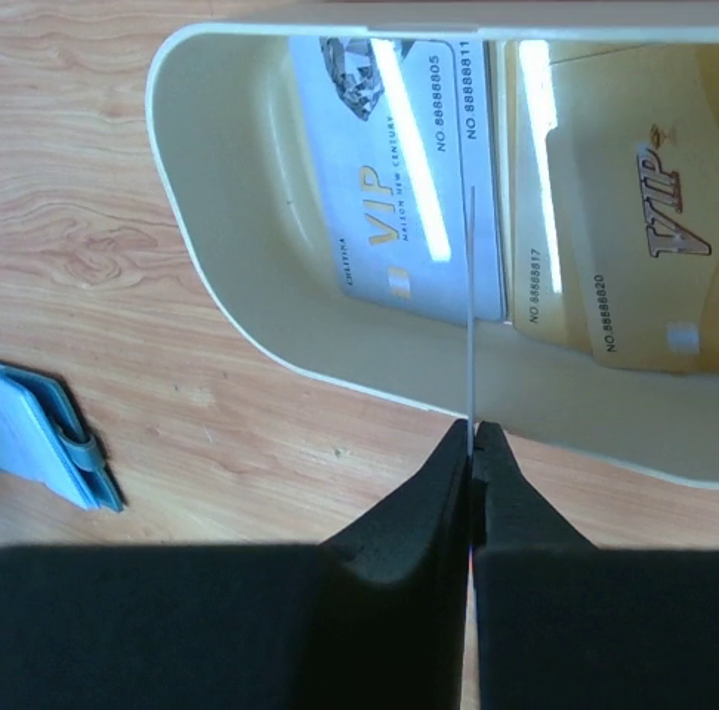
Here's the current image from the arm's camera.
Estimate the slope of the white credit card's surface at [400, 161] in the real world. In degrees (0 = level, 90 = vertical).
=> 1 deg
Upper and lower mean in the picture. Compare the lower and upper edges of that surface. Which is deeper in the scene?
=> the lower edge
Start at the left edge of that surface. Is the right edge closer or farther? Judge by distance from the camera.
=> closer
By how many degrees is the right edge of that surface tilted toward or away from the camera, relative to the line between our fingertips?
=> 26 deg toward the camera
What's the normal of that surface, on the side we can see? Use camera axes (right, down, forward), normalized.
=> (-0.60, 0.49, -0.64)
